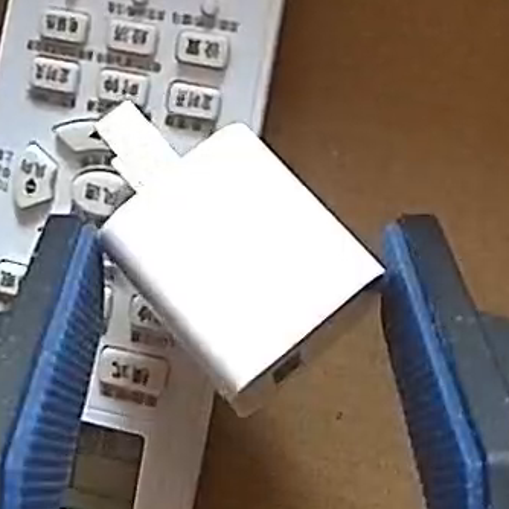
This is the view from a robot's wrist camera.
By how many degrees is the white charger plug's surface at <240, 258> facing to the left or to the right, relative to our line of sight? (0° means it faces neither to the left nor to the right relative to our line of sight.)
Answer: 9 degrees to the left
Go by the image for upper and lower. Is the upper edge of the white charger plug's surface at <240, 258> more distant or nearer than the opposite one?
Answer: more distant
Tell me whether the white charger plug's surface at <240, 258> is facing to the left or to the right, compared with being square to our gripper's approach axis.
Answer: to the left
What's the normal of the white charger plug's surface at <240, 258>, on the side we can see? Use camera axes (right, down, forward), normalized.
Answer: [-0.13, -0.24, -0.96]
